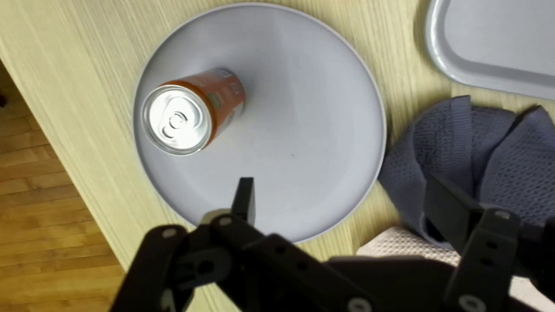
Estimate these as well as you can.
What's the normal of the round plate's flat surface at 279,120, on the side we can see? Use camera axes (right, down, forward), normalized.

x=-0.12, y=0.38, z=-0.92

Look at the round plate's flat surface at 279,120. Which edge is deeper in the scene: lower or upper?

Lower

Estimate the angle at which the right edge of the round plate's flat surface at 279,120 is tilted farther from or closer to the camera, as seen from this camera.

Closer by 7 degrees

